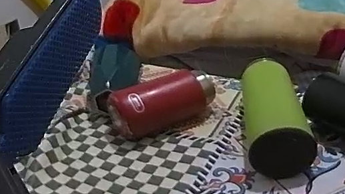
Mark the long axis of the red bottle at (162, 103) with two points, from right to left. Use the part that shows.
(213, 82) and (111, 121)
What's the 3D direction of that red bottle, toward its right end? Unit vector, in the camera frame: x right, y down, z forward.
x=0.84, y=-0.36, z=0.39
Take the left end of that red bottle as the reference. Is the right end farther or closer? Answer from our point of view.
Farther
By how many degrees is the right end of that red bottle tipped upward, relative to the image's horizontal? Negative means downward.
21
